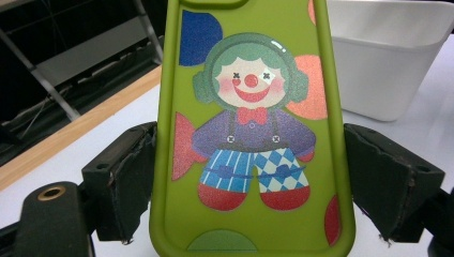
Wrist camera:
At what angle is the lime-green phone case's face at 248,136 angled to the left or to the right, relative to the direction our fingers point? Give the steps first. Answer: Normal (right, down, forward): [-0.01, -0.25, -0.97]
Fingers: [0.00, -0.30, 0.95]
Result: 1° left
